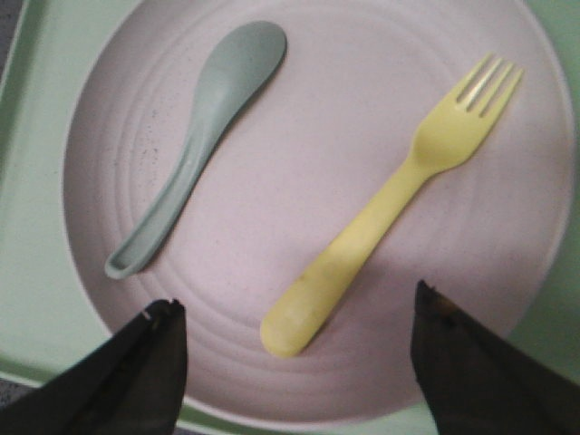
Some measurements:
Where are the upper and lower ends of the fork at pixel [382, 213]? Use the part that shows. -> [512, 63] and [266, 349]
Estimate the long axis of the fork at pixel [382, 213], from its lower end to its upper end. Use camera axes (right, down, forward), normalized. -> (0.65, -0.76, -0.02)
